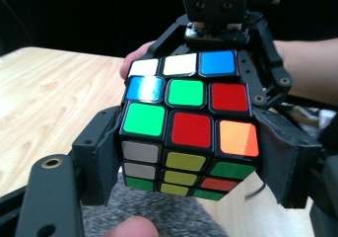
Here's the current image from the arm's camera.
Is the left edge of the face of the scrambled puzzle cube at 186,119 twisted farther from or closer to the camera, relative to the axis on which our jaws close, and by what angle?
0°
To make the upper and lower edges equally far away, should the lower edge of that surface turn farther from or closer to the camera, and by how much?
turn it farther from the camera by 32°
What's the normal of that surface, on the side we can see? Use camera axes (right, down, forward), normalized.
x=0.03, y=-0.54, z=-0.84
